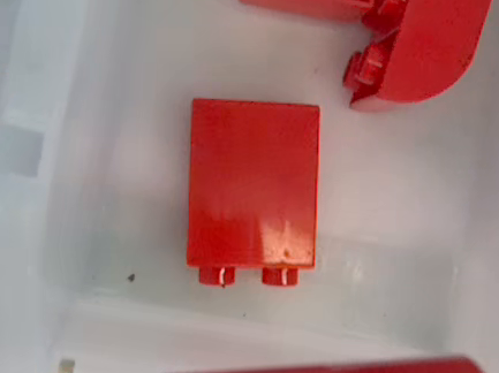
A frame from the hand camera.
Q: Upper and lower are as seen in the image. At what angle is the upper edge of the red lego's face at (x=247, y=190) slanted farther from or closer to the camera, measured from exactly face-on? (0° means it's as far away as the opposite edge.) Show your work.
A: Normal (right, down, forward): [0.06, -0.01, -1.00]
Result: 0 degrees
